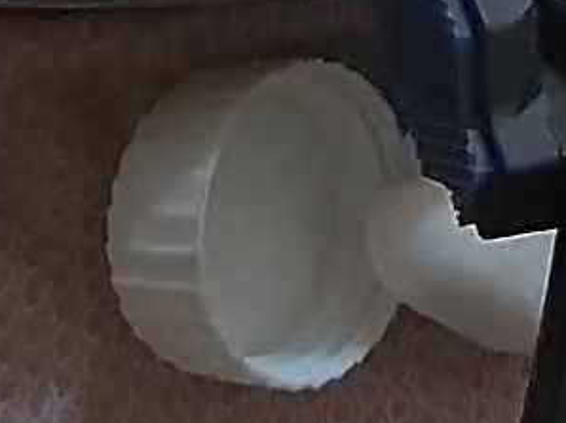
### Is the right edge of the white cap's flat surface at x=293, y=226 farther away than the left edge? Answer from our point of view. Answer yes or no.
Yes

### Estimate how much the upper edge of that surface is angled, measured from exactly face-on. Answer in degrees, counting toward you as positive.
4

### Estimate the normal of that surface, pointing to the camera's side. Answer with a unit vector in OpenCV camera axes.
x=0.77, y=0.04, z=-0.64

